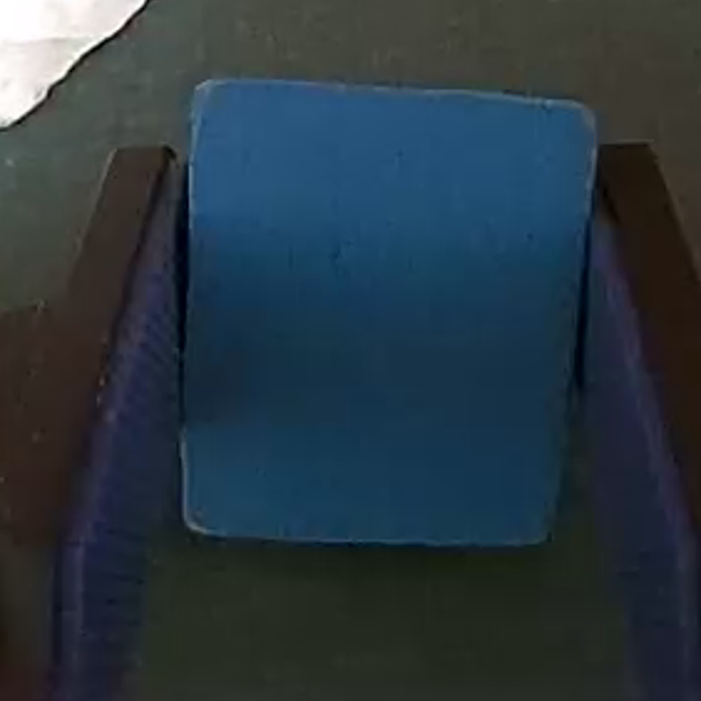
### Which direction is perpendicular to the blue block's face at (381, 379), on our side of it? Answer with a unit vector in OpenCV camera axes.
[-0.03, 0.49, -0.87]

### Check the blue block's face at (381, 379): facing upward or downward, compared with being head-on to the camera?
down

